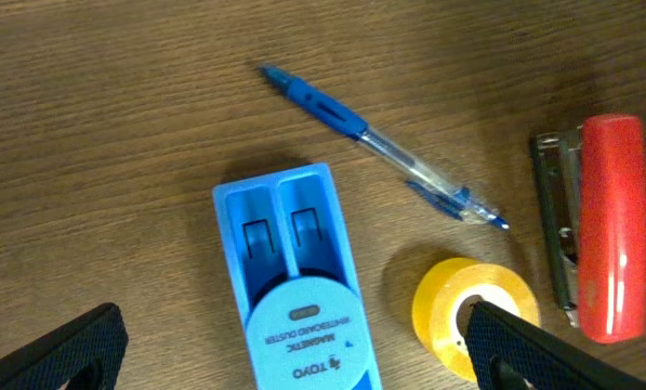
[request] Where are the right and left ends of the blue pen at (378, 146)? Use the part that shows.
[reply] (503, 234) and (262, 64)
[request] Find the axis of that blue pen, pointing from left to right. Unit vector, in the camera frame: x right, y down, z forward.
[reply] (0.82, 0.55, 0.15)
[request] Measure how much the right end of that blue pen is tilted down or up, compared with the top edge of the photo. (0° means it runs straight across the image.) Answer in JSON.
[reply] {"direction": "down", "degrees": 35}
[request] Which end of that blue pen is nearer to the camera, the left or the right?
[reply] Left.
